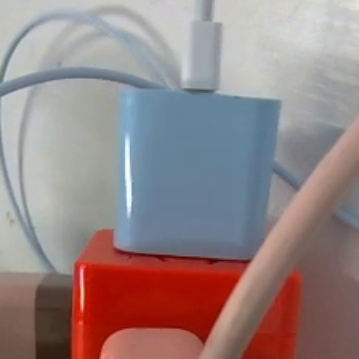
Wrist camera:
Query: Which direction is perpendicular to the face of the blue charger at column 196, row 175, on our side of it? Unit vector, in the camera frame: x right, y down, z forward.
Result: [-0.06, 0.04, -1.00]
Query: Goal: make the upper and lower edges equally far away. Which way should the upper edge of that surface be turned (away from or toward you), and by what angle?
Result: Turn it 2° away from me
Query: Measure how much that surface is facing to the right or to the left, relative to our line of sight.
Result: 2° to the left
